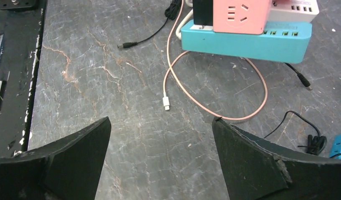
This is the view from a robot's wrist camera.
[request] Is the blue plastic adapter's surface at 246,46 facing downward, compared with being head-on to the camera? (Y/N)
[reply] Y
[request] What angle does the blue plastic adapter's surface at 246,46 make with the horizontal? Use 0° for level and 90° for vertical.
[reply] 69°.
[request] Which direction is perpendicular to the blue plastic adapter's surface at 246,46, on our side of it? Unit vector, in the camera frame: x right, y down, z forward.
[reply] (-0.43, 0.60, -0.68)
